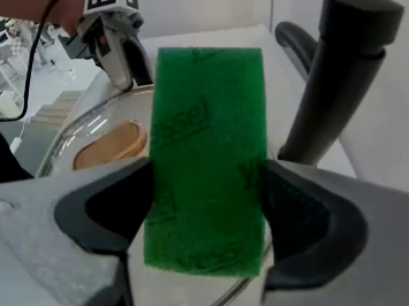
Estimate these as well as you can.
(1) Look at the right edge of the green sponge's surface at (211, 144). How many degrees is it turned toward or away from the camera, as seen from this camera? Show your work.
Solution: Normal (right, down, forward): [-0.06, 0.16, -0.99]
Result: Toward by 1°.
